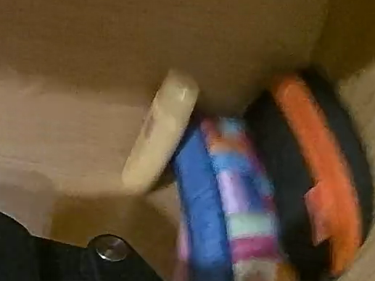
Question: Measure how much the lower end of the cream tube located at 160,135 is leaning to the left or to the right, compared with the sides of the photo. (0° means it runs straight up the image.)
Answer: to the left by 25 degrees

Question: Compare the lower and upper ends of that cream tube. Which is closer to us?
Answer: the upper end

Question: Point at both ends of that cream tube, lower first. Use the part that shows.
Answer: 130,194 and 186,75

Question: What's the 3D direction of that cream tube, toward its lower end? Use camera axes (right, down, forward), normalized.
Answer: (-0.39, 0.73, 0.56)

